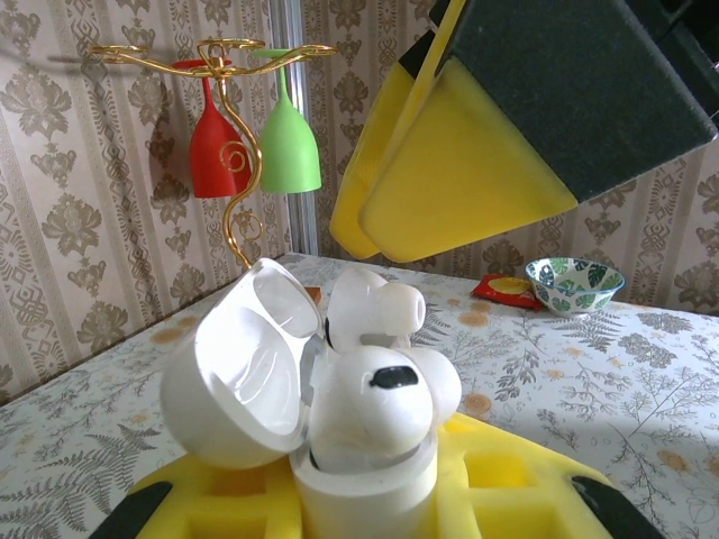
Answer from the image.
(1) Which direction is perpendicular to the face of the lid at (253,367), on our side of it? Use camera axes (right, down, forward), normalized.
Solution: x=0.74, y=-0.66, z=-0.15
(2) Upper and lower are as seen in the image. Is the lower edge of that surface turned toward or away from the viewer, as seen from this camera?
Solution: Toward.
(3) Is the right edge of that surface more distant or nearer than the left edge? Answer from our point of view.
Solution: More distant.
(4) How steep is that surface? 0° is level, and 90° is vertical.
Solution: 50°.
